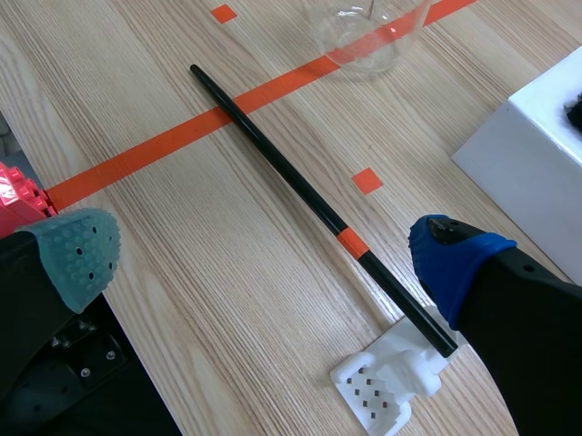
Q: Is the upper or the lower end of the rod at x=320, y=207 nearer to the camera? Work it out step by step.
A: Ends: upper x=192, y=65; lower x=451, y=354
Axis, lower to upper (right, down, forward): x=-0.61, y=-0.72, z=0.35
Result: Lower.
